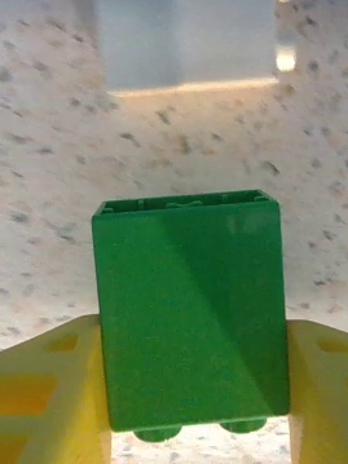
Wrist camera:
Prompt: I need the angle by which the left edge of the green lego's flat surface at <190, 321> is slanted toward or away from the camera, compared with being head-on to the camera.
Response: Toward by 4 deg

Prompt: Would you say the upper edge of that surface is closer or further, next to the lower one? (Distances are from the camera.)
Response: Closer

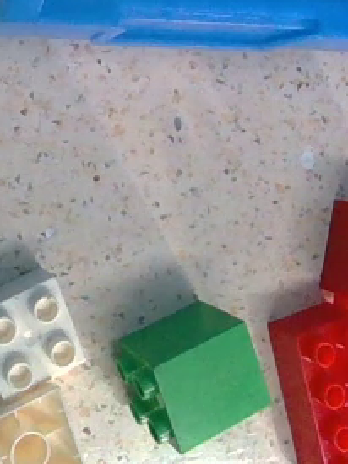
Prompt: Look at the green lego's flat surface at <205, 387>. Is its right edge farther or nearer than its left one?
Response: Farther

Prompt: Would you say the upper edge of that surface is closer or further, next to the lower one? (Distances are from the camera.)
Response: Closer

